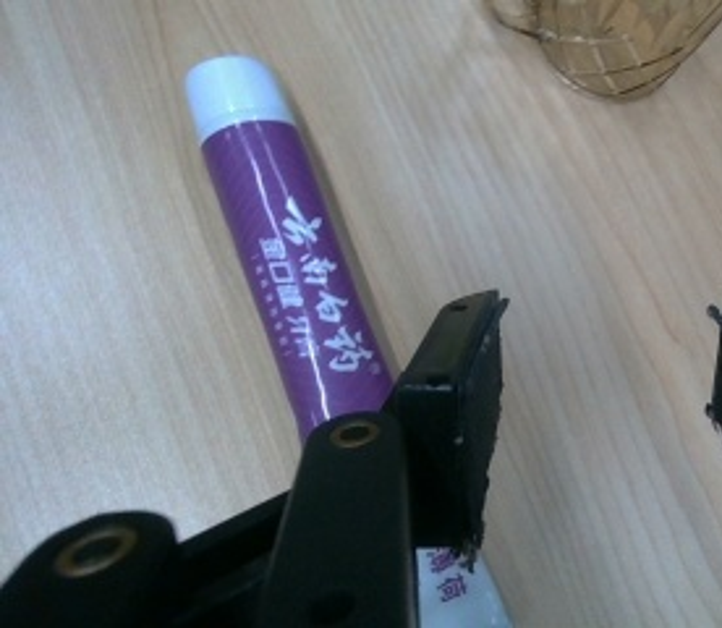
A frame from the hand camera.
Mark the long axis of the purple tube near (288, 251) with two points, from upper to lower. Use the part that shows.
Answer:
(219, 58) and (348, 420)
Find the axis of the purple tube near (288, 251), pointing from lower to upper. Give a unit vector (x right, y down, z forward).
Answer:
x=-0.32, y=-0.93, z=0.17
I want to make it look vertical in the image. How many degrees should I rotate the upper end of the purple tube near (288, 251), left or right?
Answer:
turn it right by 20 degrees
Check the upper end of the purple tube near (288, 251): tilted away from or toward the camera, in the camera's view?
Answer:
away from the camera
